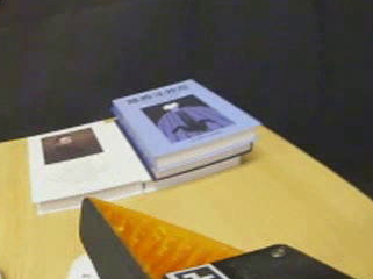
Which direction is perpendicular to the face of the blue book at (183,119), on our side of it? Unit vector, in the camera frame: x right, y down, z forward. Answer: x=-0.11, y=-0.86, z=-0.49
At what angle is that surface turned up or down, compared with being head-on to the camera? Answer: Up by 64 degrees.
